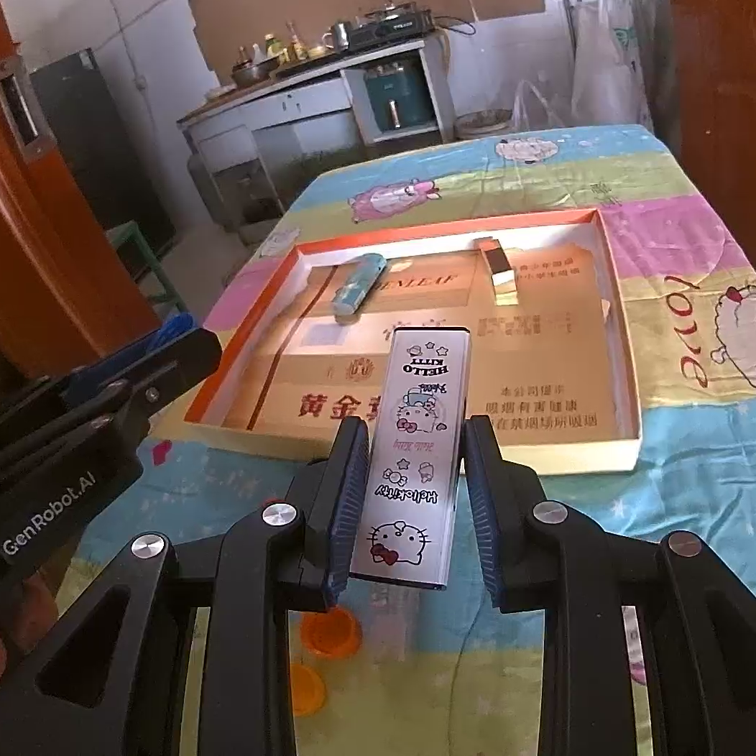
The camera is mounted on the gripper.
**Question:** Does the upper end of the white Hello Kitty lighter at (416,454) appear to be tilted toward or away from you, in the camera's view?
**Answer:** Away

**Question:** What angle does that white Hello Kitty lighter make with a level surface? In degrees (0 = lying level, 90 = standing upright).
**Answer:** 9°

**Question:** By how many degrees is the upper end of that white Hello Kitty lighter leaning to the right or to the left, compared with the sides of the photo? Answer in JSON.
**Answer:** {"direction": "right", "degrees": 7}

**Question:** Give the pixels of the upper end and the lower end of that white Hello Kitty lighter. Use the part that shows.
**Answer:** (432,324) and (399,584)

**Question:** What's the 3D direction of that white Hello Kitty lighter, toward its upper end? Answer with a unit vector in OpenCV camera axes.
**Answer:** x=0.17, y=-0.86, z=0.49

